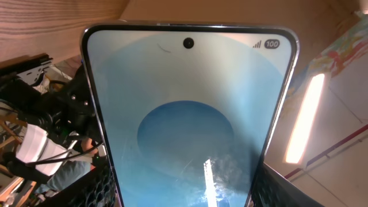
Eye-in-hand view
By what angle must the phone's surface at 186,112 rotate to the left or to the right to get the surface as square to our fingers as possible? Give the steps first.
Normal (right, down, forward): [-0.02, 0.47, -0.88]
Fingers: [0.00, -0.44, 0.90]
Result: Turn it 1° to the right
